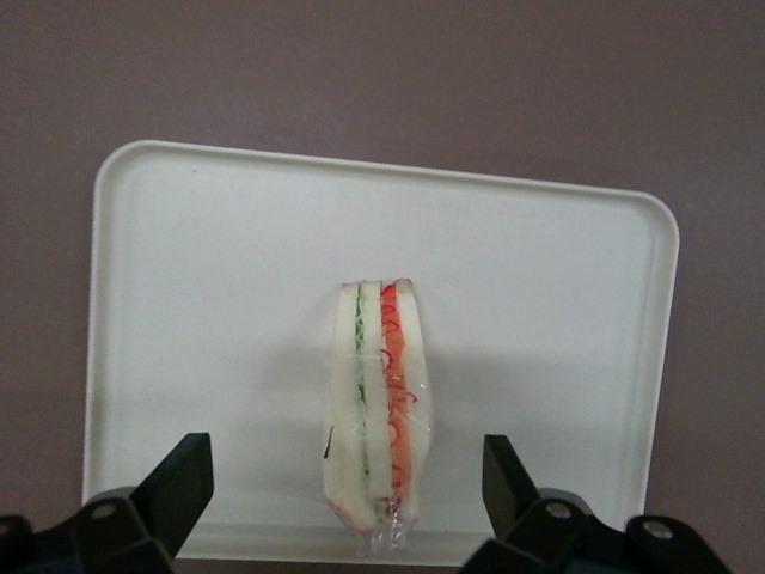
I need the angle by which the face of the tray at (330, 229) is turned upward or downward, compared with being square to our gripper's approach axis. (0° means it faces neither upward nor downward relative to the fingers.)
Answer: up by 5°
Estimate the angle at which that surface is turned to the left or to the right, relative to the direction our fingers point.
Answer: right by 5°
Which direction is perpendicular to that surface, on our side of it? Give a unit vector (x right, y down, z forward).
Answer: x=0.08, y=0.06, z=-1.00
